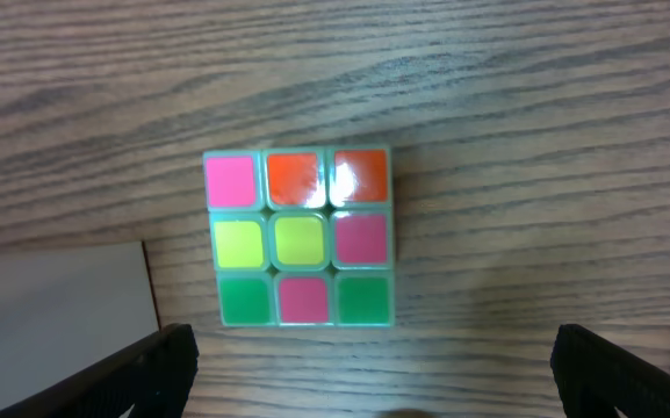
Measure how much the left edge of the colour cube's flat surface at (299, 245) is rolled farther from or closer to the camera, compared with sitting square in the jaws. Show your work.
Normal (right, down, forward): [-0.16, 0.19, -0.97]
Line between the fingertips: [1.00, 0.01, -0.09]
Result: 4 degrees farther
